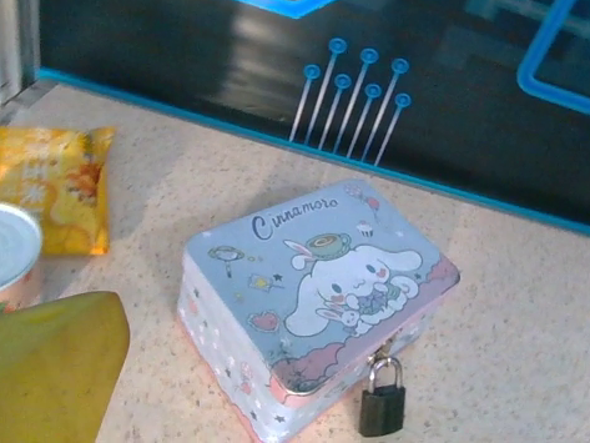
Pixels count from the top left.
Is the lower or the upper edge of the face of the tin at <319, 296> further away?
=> Upper.
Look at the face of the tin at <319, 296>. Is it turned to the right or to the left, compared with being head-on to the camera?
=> Right.
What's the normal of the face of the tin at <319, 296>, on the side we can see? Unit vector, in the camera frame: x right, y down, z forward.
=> (0.24, -0.69, -0.69)
